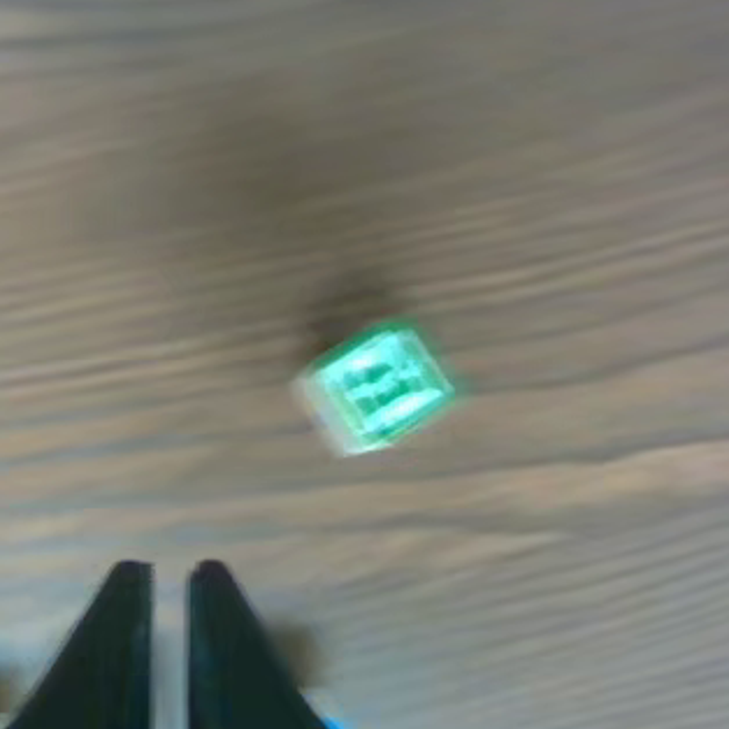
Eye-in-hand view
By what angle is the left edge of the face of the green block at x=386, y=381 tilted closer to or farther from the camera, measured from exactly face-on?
closer to the camera by 12°
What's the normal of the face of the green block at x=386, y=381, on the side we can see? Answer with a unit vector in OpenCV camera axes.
[0.17, -0.09, -0.98]
